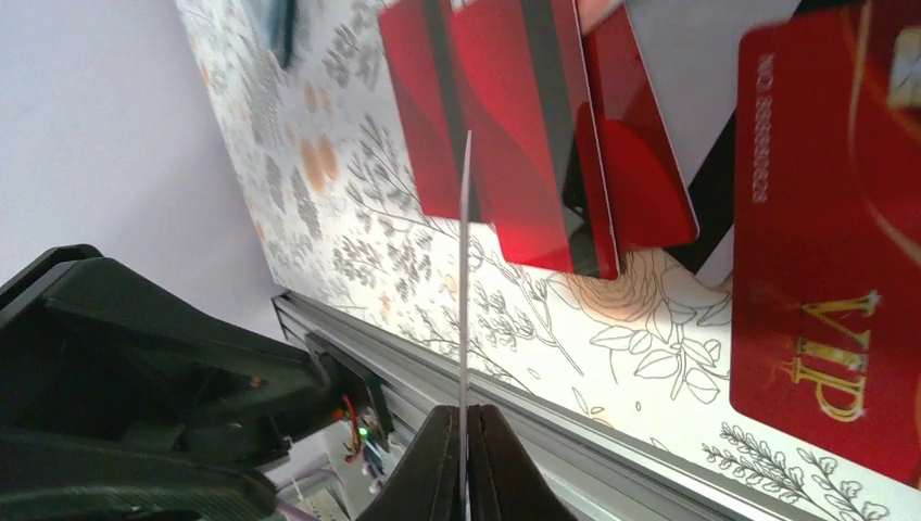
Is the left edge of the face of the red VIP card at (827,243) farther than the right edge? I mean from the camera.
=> yes
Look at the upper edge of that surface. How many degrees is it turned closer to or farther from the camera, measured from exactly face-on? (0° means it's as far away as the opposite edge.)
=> closer to the camera by 18°
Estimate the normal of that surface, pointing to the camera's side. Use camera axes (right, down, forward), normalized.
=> [-0.82, 0.31, -0.49]
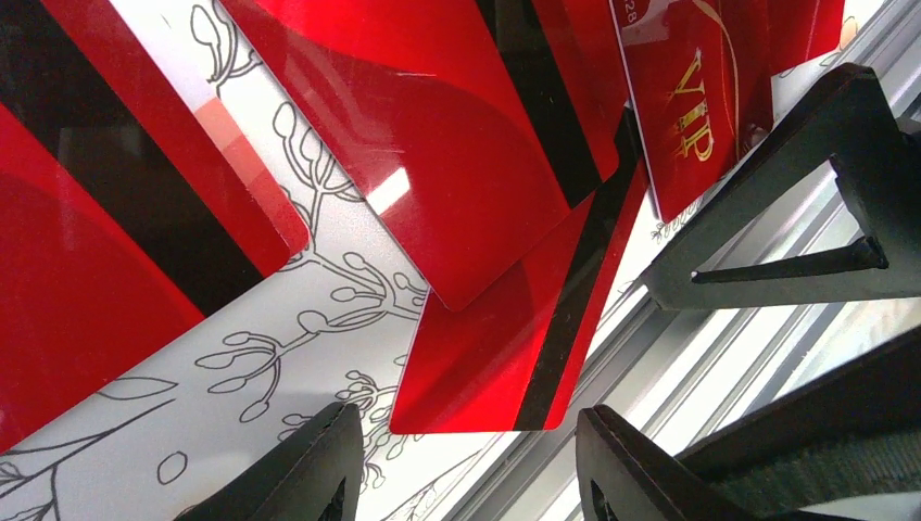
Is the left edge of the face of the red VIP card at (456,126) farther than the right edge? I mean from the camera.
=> no
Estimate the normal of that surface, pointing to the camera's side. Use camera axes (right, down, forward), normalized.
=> [0.49, 0.29, -0.82]
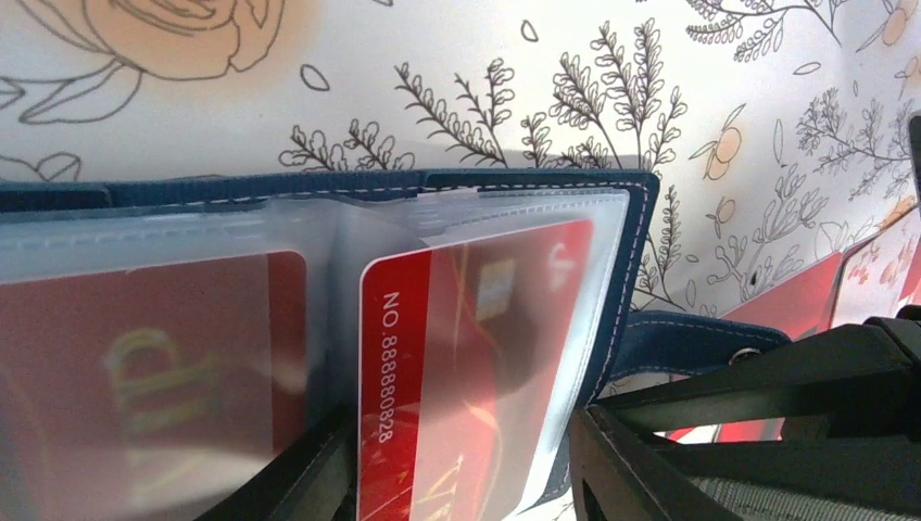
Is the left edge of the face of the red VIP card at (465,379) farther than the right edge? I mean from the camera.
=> no
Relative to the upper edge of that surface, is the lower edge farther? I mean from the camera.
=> yes
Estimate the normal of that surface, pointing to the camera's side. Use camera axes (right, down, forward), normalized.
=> [0.60, 0.39, -0.70]
